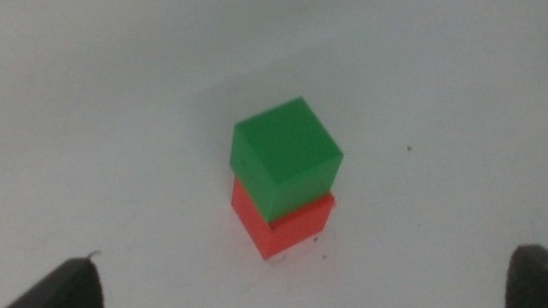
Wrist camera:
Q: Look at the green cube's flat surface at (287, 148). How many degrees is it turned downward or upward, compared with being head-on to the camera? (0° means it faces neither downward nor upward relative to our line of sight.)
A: up by 31°
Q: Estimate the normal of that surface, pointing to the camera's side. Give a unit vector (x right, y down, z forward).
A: (0.07, -0.51, -0.86)
